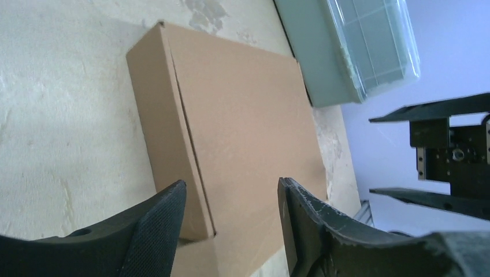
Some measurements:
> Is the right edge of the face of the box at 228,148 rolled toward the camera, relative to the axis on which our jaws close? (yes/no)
No.
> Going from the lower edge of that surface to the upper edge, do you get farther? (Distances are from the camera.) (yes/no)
Yes.
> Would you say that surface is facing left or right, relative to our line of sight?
Right.
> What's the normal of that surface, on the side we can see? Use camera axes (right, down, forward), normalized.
(0.76, -0.19, -0.62)
